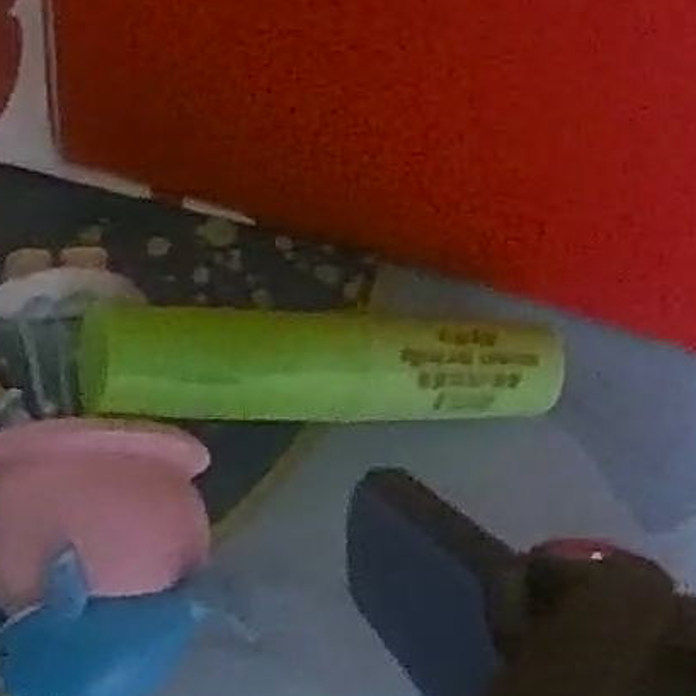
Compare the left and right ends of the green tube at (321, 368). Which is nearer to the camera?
left
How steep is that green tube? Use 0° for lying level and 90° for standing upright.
15°
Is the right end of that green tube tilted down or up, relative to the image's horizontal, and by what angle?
down by 1°
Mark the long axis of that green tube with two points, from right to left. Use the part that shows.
(564, 369) and (78, 362)
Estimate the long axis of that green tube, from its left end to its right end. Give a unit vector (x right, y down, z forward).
(0.89, 0.02, 0.46)
